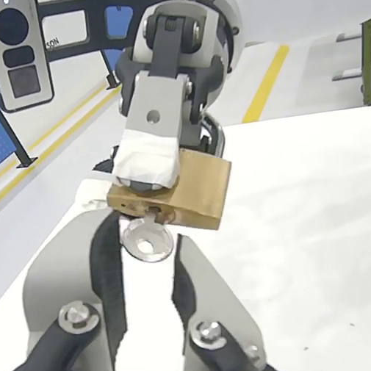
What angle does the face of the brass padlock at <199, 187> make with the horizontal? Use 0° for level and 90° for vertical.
40 deg.
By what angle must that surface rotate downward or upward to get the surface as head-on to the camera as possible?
Turn it 35 deg downward.
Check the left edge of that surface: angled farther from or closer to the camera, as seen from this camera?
Closer to the camera.
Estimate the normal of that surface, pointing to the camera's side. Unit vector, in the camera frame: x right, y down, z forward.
[0.29, -0.54, -0.79]
